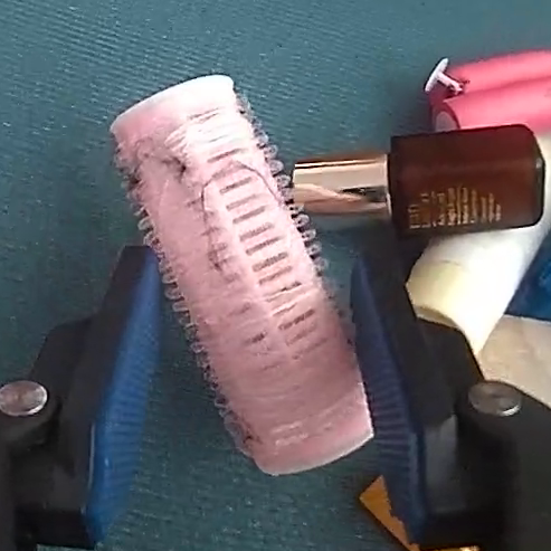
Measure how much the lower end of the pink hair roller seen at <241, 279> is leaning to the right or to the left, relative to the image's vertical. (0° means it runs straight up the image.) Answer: 23 deg right
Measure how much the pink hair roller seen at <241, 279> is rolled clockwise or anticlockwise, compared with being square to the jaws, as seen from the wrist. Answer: 27 deg anticlockwise
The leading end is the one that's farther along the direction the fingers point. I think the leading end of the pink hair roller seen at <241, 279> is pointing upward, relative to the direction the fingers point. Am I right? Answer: yes
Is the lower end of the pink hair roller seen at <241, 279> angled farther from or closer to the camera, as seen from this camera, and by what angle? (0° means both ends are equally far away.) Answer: 1 deg closer
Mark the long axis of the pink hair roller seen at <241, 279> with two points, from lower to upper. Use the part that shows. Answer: <324, 464> and <163, 91>
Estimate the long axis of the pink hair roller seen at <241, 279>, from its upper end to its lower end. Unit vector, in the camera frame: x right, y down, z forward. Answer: (0.40, 0.92, -0.01)
